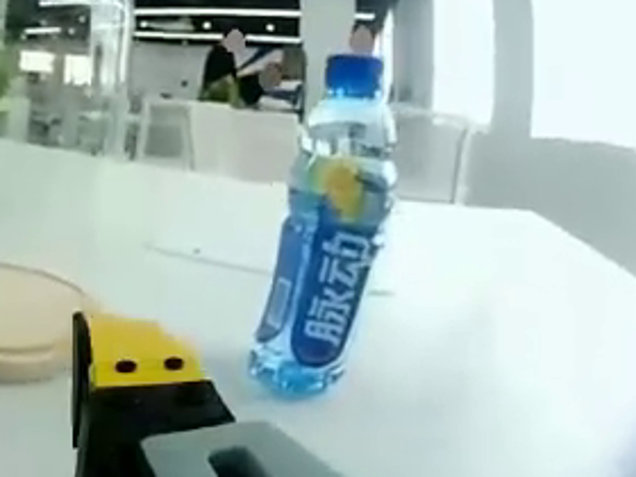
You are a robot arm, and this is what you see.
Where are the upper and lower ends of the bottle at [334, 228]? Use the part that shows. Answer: [363, 55] and [276, 393]
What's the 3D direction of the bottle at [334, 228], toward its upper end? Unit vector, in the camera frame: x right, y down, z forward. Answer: x=0.23, y=-0.95, z=-0.20
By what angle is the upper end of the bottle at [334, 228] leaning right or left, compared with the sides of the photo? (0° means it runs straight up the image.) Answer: right by 14°
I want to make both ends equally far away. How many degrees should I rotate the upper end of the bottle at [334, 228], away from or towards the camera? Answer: turn it away from the camera by 12°
